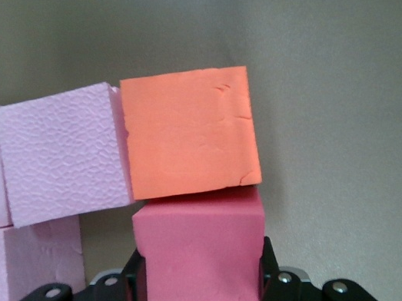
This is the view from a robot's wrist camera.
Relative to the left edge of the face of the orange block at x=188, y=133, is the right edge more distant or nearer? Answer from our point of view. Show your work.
Normal (right, down, forward): x=-0.13, y=-0.03, z=-0.99
Result: Nearer
